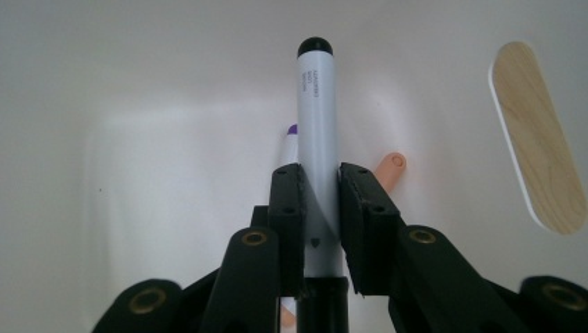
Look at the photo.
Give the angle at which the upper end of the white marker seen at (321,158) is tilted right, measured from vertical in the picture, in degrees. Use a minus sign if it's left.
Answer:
-2
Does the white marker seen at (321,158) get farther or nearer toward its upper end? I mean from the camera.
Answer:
farther
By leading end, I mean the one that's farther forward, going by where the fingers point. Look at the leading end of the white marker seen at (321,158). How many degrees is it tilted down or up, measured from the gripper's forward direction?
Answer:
up by 57°
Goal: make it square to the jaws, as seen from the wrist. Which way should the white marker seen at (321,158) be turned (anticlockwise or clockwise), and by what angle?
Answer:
0°
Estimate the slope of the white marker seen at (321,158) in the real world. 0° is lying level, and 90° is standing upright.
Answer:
3°
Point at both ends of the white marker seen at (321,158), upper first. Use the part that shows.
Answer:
(317,37) and (324,276)
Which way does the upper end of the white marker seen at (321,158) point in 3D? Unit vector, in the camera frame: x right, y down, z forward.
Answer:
(0.00, -0.96, 0.26)
